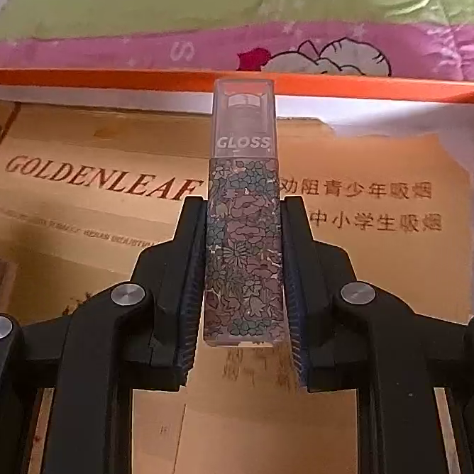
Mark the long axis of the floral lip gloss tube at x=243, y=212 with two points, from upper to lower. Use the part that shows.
x=244, y=78 and x=242, y=345
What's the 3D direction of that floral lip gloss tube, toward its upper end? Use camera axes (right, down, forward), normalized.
(0.02, -0.90, 0.43)
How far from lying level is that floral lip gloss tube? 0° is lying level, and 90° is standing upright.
7 deg
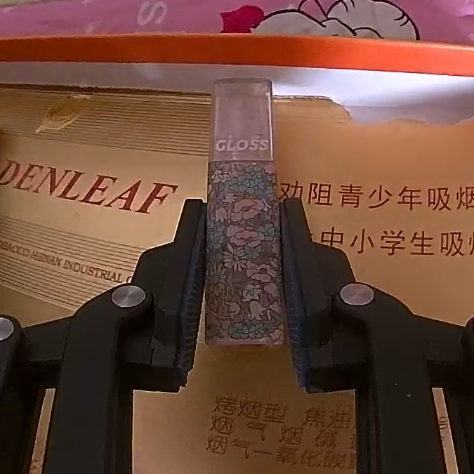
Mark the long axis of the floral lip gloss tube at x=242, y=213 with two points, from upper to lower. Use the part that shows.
x=238, y=78 and x=247, y=347
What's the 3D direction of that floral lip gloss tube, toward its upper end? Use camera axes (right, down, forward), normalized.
(-0.02, -0.94, 0.34)
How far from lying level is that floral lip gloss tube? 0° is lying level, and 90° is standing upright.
4 deg
